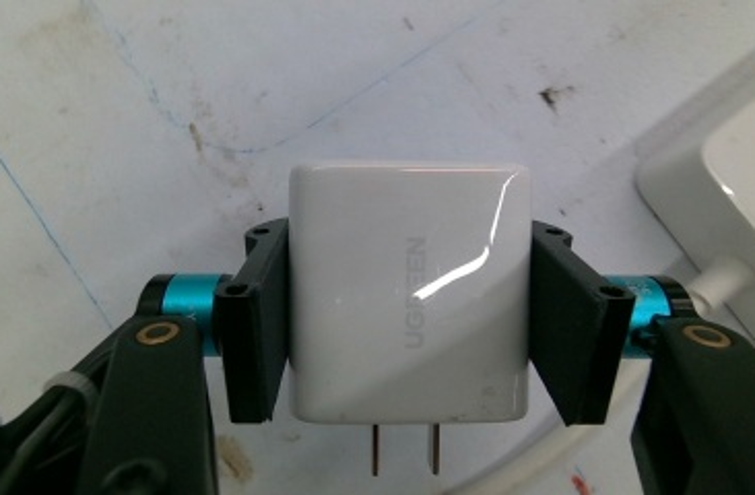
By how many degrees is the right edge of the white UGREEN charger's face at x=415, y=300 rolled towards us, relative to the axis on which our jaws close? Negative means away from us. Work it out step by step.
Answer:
Normal (right, down, forward): [0.02, 0.02, -1.00]
Line between the fingertips: [1.00, 0.00, 0.03]
Result: 0
